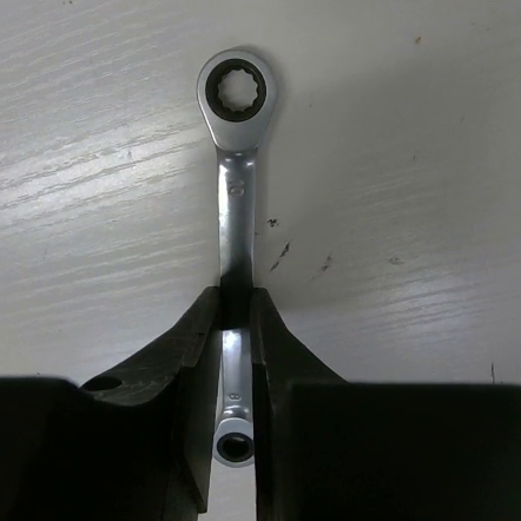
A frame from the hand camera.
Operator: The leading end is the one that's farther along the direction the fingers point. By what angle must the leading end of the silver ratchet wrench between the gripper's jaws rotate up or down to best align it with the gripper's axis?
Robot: Turn it 59 deg down
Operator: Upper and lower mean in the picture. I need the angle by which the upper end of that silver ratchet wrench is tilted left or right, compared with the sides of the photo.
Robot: 0 deg
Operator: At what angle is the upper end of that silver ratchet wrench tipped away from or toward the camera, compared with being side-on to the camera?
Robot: 26 deg toward the camera
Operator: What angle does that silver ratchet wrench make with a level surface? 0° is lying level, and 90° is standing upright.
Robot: 0 deg
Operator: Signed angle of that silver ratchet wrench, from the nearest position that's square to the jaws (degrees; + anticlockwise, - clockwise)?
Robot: -1
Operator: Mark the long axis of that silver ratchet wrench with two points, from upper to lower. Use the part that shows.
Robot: (238, 50) and (235, 466)
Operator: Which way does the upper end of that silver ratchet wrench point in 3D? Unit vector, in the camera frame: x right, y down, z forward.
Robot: x=0.02, y=-0.93, z=-0.37
